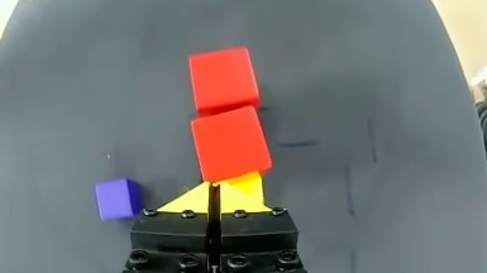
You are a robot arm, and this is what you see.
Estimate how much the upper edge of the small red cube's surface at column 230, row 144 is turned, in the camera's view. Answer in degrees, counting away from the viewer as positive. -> 13
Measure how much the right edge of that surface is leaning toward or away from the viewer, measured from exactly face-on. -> toward by 3°
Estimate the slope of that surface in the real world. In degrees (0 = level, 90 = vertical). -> 2°
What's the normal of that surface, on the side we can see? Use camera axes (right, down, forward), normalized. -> (-0.01, -0.26, -0.97)
